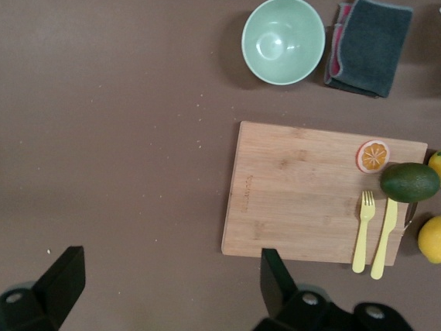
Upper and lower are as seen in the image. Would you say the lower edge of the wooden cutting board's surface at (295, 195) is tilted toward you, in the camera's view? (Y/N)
N
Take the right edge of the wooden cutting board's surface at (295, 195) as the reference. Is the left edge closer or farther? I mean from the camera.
Closer.
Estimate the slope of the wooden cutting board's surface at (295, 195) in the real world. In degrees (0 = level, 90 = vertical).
0 degrees.
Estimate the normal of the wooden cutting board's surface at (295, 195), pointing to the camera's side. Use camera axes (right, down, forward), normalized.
[0.14, 0.27, -0.95]
